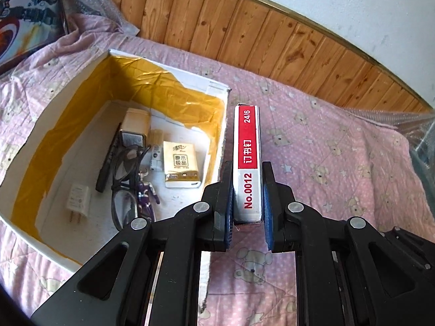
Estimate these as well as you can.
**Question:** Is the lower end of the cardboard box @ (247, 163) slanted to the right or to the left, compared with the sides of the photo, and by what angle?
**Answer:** 0°

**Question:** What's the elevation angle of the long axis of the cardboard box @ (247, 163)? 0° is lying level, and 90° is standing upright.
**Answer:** 16°

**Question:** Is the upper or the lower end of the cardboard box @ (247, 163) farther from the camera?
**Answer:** the upper end

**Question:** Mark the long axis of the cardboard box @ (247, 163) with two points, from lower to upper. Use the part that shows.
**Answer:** (247, 222) and (247, 104)

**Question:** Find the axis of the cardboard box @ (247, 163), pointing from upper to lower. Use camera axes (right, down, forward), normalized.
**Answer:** [-0.06, 0.95, -0.31]

